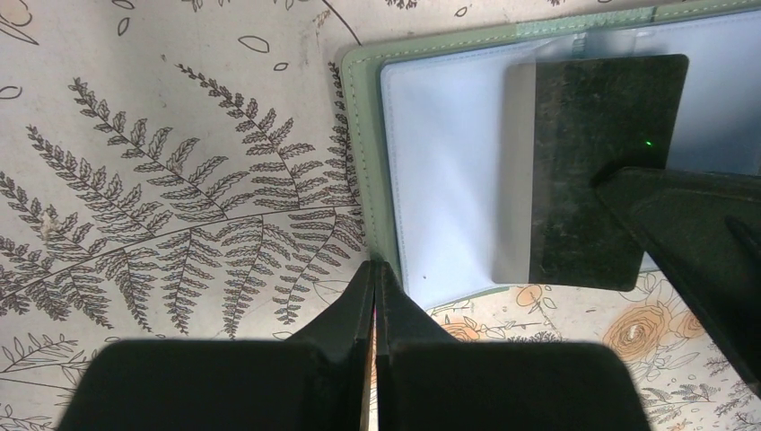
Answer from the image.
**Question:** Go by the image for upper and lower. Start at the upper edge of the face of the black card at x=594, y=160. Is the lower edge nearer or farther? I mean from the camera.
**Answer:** Farther.

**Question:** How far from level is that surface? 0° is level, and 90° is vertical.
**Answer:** 26°.

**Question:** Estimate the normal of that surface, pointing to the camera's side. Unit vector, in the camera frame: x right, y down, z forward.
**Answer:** x=-0.26, y=0.37, z=-0.89

